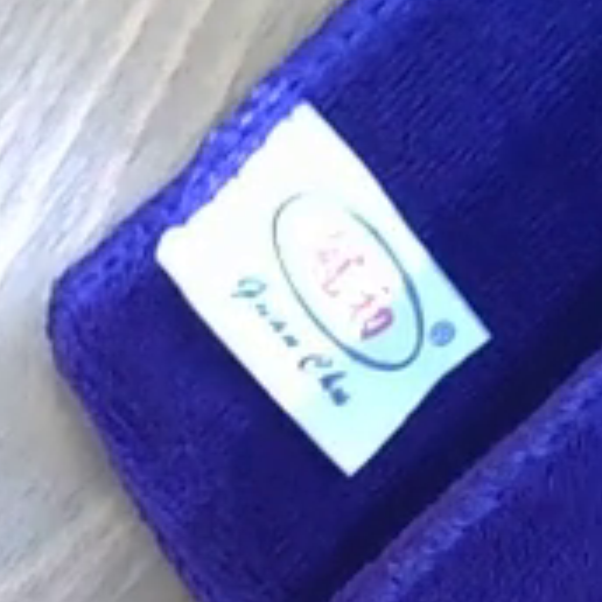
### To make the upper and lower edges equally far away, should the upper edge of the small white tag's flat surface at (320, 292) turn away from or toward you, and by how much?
Turn it 5° away from me

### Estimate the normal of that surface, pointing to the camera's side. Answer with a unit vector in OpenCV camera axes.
[0.06, 0.09, -0.99]

